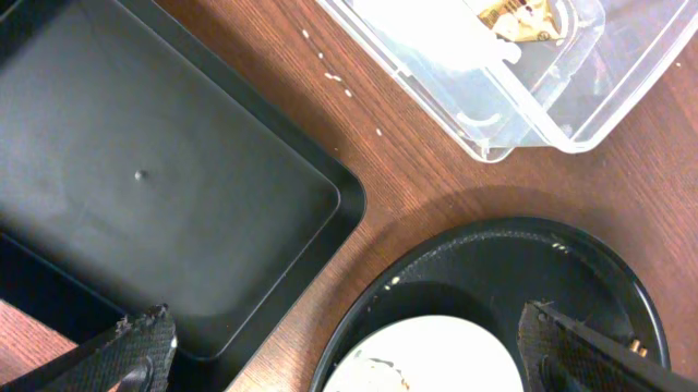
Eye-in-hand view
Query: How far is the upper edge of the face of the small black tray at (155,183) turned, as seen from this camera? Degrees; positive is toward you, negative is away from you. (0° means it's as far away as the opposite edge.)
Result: 0
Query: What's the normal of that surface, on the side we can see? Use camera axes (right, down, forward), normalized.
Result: [0.23, 0.03, -0.97]
